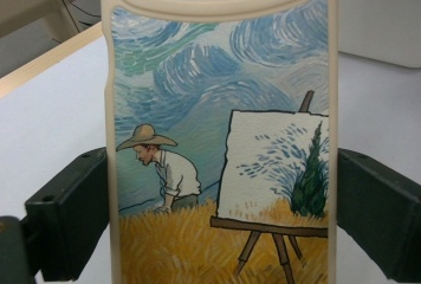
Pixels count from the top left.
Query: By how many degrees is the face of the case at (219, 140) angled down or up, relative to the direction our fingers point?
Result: 16 degrees up.
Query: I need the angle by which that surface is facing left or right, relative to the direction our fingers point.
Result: 2 degrees left.
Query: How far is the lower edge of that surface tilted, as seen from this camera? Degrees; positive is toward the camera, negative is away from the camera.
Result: -1
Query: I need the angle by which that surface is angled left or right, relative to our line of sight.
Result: 3 degrees right.
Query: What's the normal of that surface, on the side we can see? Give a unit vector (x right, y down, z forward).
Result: (0.01, 0.02, -1.00)
